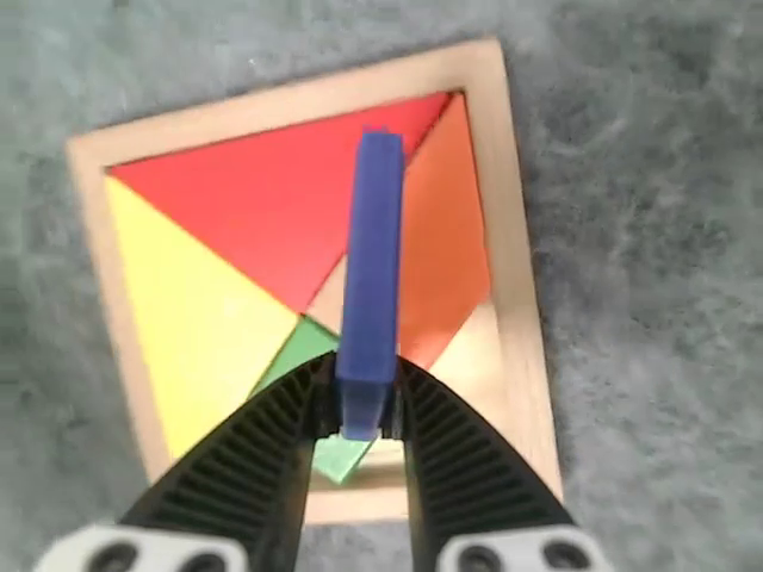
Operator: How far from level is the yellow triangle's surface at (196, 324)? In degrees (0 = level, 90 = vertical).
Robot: 1°.
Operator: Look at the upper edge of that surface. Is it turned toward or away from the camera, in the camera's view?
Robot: Toward.
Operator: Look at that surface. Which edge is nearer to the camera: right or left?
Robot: Right.
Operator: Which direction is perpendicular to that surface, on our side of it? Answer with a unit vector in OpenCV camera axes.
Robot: (-0.25, 0.19, -0.95)
